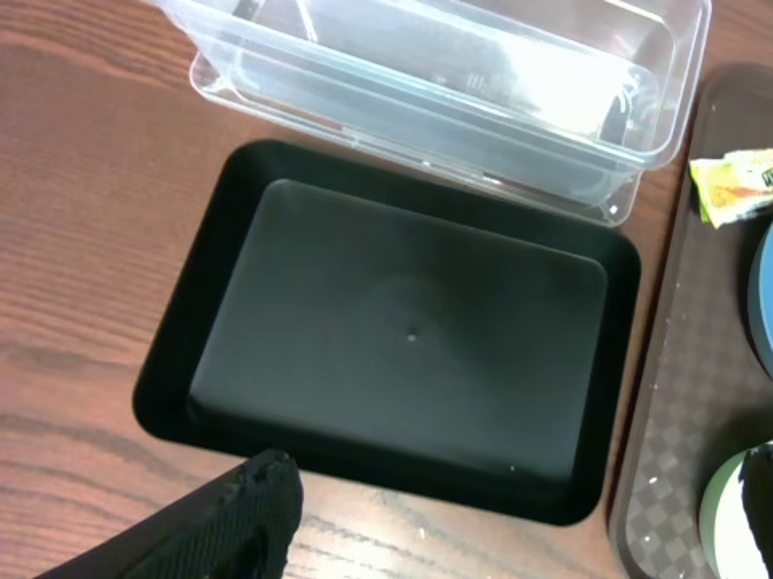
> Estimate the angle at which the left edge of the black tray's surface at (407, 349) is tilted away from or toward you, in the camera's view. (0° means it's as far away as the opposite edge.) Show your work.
Normal (right, down, forward): (-0.10, -0.22, -0.97)
Result: 4° away from me.
